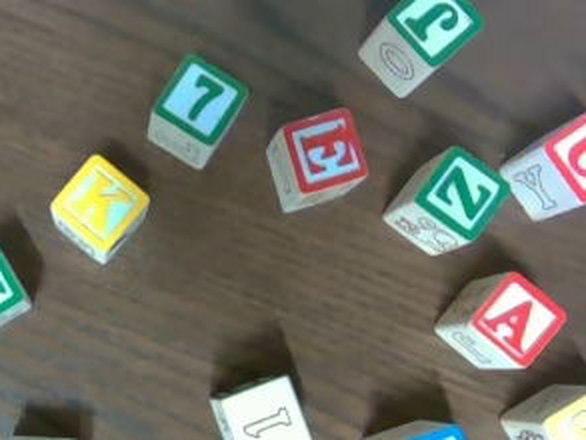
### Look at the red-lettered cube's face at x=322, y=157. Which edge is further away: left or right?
Right

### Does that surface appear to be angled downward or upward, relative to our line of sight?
Up

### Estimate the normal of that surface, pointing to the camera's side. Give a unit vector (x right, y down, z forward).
x=0.28, y=-0.21, z=-0.94

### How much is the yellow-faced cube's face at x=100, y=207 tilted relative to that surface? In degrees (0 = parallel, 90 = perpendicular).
0°

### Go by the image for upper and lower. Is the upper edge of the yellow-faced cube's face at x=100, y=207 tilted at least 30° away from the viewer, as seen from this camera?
No

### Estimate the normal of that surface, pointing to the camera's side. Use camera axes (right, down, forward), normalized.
x=0.28, y=-0.22, z=-0.94

